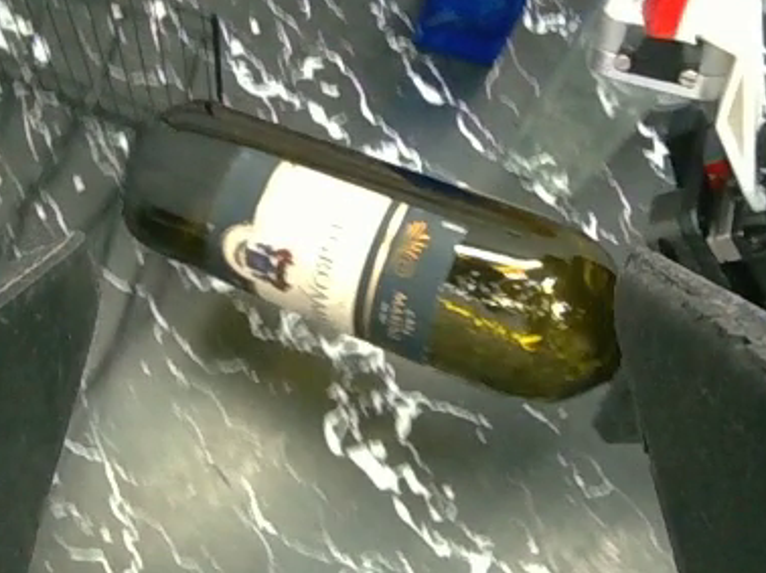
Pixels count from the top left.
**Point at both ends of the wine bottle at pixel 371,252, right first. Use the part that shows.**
623,344 and 127,161

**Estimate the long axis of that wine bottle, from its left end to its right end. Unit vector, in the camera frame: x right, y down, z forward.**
x=0.92, y=0.34, z=-0.17

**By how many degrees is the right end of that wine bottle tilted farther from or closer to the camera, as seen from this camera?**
12 degrees closer to the camera.

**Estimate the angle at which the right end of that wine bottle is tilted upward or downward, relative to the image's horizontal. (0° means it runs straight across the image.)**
20 degrees downward.

